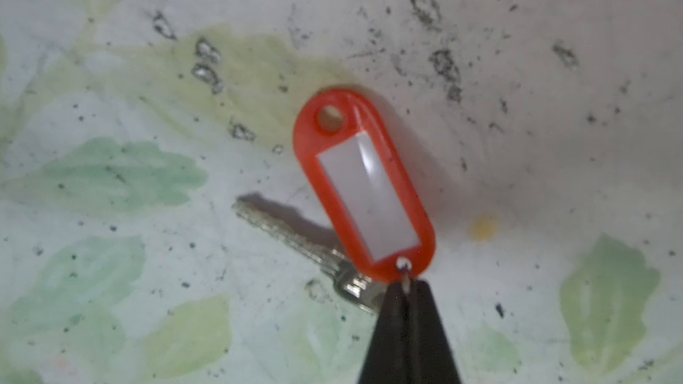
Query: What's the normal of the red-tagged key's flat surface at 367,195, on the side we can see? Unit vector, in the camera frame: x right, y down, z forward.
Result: (-0.15, 0.52, -0.84)
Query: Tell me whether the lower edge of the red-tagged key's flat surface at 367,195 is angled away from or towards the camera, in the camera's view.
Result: away
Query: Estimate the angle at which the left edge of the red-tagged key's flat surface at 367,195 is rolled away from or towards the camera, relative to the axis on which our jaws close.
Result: 1 deg away
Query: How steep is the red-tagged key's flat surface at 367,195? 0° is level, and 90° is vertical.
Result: 7 deg
